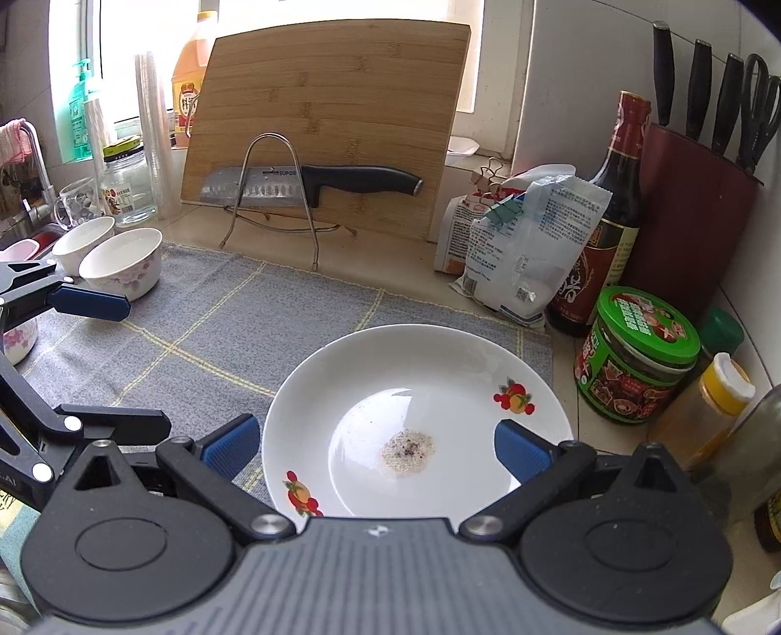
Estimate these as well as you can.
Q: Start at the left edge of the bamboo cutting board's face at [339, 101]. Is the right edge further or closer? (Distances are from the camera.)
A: closer
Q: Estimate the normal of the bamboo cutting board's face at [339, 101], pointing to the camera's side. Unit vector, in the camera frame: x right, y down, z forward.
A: x=-0.29, y=0.23, z=-0.93
